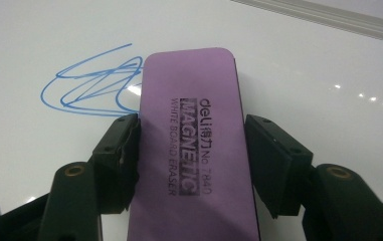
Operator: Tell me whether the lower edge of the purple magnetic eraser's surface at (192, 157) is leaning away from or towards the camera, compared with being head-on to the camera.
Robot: towards
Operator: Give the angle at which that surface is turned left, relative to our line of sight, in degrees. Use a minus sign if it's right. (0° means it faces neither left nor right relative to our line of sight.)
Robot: 2
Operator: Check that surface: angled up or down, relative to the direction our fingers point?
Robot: up
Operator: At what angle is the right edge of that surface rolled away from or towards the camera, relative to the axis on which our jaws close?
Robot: 8° towards
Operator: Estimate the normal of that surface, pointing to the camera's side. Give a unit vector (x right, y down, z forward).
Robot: (-0.03, -0.39, -0.92)
